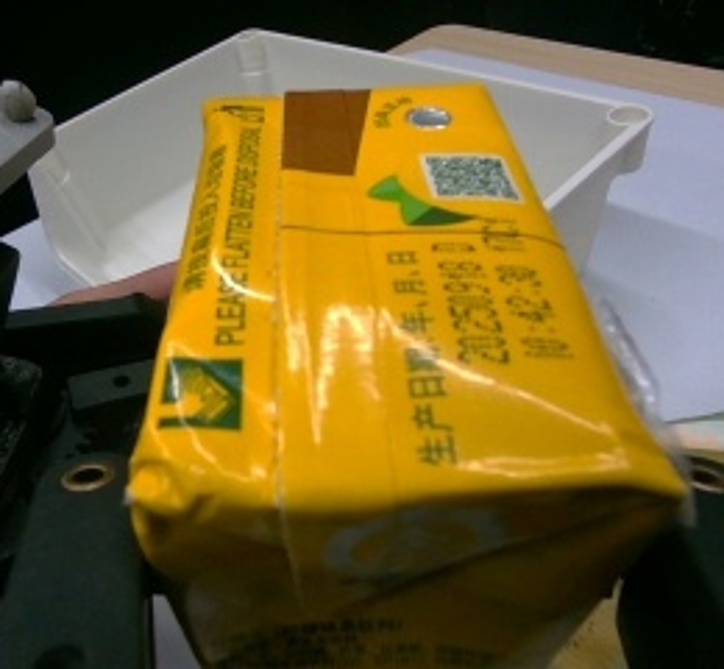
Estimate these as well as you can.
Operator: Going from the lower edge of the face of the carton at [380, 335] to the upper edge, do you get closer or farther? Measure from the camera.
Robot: farther
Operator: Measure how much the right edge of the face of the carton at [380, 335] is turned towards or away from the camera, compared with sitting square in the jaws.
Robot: towards the camera by 1°
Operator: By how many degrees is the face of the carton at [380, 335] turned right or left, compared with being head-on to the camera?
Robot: right by 6°
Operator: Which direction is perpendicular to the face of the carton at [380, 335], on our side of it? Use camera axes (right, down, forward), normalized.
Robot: x=0.05, y=-0.61, z=-0.79
